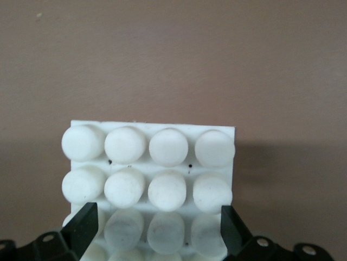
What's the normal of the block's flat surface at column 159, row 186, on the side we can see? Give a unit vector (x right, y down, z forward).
(-0.07, 0.03, -1.00)
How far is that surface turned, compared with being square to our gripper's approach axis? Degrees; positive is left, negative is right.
4
